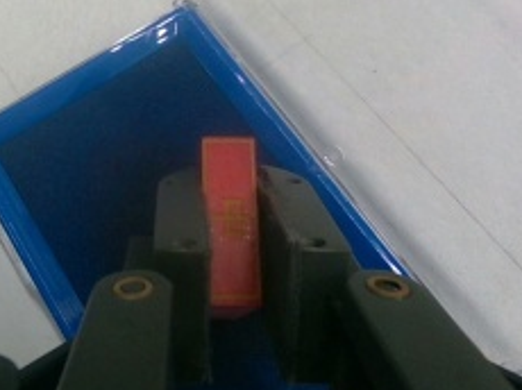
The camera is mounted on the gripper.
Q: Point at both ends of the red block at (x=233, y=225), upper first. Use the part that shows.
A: (x=228, y=136) and (x=238, y=316)
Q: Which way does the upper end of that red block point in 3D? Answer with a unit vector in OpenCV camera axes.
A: [-0.07, -0.94, 0.34]
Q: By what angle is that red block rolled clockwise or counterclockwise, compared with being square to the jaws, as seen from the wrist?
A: 1° CCW
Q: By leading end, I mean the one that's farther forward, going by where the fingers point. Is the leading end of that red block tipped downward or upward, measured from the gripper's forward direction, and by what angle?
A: 50° up
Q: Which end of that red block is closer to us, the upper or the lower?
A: lower
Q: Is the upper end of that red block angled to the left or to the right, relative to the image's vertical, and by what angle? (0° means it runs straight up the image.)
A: 3° left
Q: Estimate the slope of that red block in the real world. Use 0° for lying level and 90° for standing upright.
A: 5°
